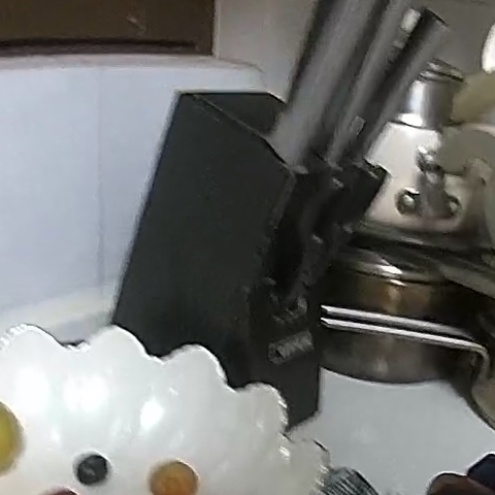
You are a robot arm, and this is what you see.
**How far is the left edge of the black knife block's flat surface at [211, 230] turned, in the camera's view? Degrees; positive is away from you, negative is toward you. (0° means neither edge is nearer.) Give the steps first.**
Normal (right, down, forward): (-0.68, 0.15, -0.72)
Result: 46

